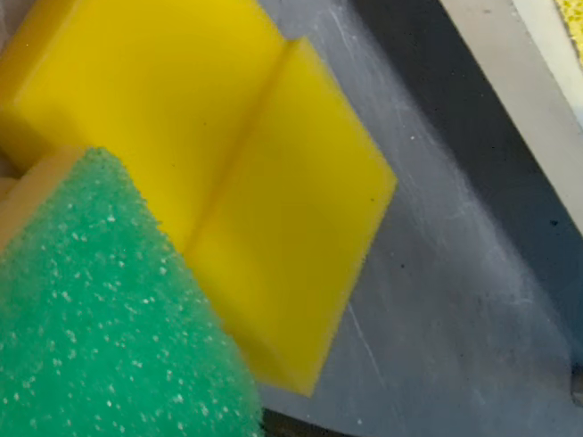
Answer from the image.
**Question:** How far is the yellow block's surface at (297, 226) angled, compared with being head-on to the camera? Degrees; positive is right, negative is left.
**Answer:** 55

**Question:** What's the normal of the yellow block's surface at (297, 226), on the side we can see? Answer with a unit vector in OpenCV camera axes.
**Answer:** [0.82, 0.03, -0.57]

